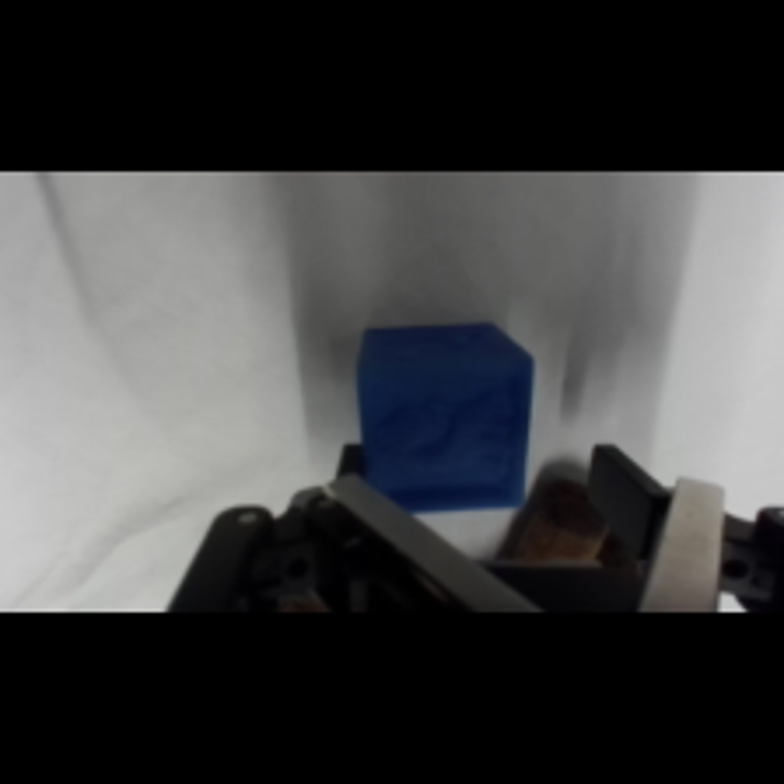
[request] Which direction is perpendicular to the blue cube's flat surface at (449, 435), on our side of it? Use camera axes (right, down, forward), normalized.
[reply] [-0.02, 0.27, -0.96]
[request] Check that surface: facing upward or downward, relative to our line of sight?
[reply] down
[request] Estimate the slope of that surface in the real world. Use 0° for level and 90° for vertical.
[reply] 3°
